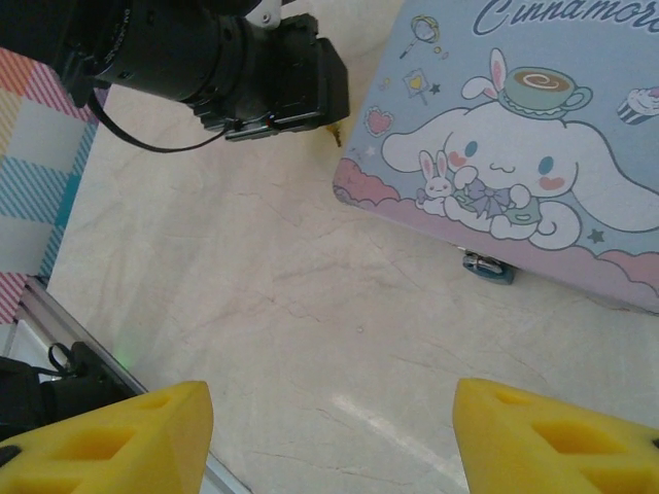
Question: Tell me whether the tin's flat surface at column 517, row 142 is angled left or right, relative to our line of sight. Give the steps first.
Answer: Normal (right, down, forward): (-0.56, -0.15, -0.82)
Result: left

